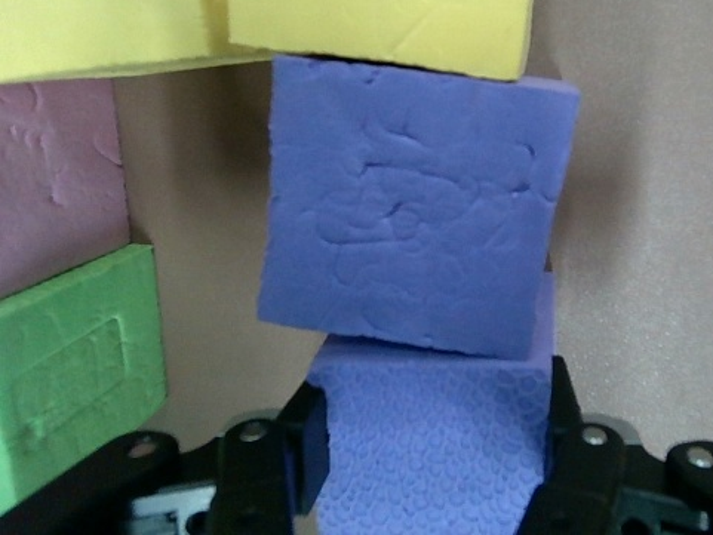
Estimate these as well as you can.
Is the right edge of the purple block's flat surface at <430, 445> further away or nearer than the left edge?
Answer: nearer
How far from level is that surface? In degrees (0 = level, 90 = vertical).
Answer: 2 deg
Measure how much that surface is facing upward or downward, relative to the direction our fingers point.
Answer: 7 deg downward
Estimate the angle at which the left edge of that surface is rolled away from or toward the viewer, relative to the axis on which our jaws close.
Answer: 4 deg away from the viewer
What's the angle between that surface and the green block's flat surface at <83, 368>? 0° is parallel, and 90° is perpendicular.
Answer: 86 deg
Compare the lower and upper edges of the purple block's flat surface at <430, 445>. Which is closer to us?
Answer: the upper edge
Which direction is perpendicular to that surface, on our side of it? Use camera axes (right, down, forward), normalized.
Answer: [-0.26, 0.35, -0.90]
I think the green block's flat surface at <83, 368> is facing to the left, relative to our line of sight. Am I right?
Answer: no
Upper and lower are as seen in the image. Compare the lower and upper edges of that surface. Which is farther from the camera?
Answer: the lower edge
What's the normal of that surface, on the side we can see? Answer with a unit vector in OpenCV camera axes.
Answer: [0.95, 0.08, -0.31]
